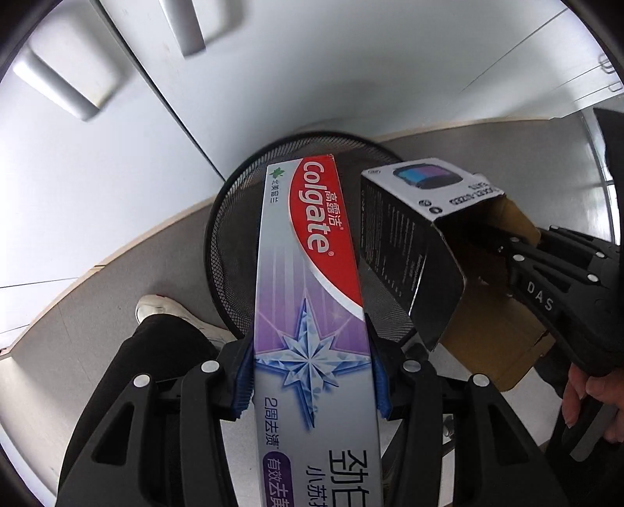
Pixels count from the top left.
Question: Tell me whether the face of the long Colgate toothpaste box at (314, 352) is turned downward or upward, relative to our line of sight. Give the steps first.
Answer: Normal (right, down, forward): x=-0.03, y=-0.59, z=-0.81
Result: upward

